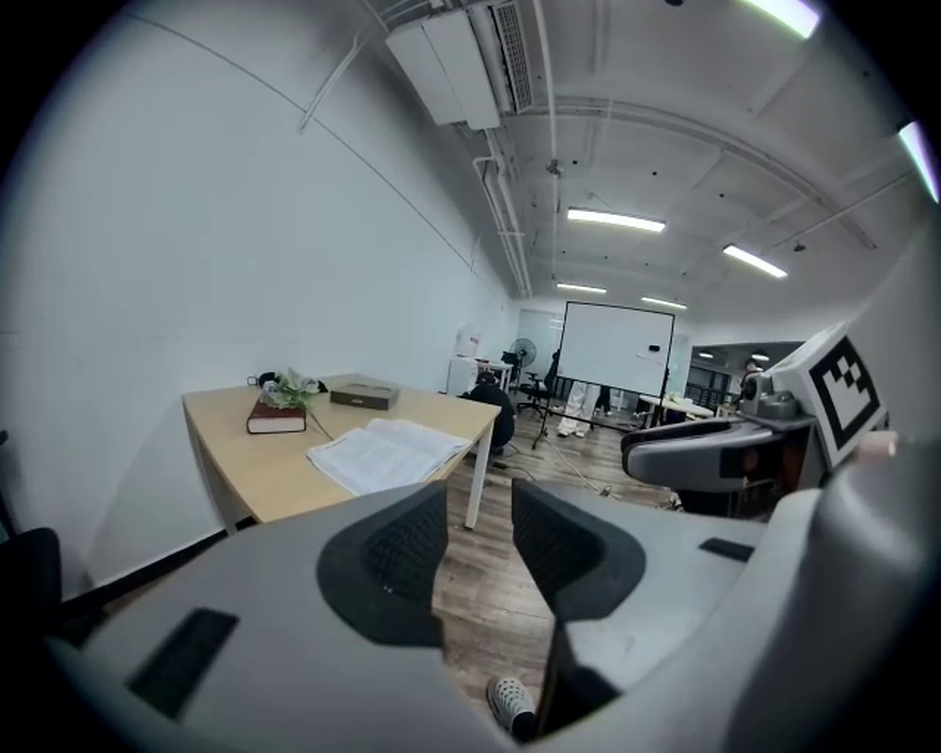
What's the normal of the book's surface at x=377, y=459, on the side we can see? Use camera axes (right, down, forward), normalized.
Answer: x=0.09, y=-0.97, z=-0.21
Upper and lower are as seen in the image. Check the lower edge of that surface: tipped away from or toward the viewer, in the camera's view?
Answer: toward
